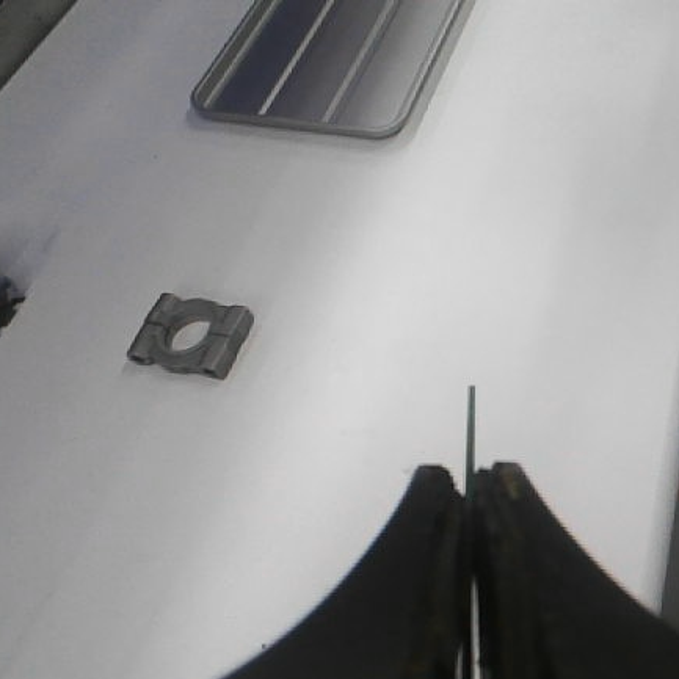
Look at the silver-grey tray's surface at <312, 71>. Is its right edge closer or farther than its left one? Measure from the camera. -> closer
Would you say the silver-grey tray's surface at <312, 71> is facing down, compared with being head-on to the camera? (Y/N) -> N
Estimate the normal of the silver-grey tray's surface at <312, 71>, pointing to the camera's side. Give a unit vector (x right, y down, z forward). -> x=-0.24, y=-0.51, z=-0.83
